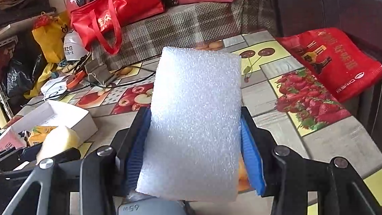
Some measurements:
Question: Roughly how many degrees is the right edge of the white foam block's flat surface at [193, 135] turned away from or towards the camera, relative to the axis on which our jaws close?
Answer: 2 degrees towards

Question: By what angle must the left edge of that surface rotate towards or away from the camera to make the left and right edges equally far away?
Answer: turn it 2 degrees towards the camera

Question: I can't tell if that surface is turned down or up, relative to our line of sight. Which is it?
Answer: up

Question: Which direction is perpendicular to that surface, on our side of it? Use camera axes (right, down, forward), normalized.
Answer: x=-0.05, y=-0.34, z=-0.94

